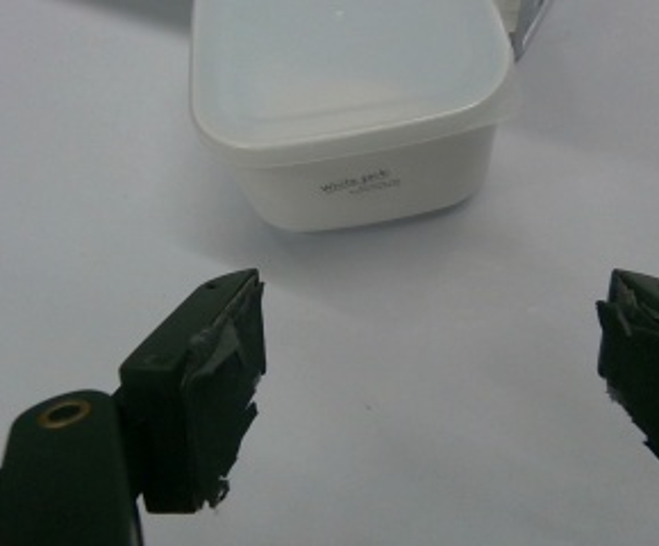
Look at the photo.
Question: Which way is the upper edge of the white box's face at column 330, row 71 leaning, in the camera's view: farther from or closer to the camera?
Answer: Farther from the camera

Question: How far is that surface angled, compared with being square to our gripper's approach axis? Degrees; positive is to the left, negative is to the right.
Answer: 7

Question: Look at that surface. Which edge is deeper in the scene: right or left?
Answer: The left edge

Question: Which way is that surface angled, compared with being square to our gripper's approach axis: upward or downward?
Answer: Upward

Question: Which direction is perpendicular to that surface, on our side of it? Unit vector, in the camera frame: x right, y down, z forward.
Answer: x=-0.19, y=-0.42, z=-0.89

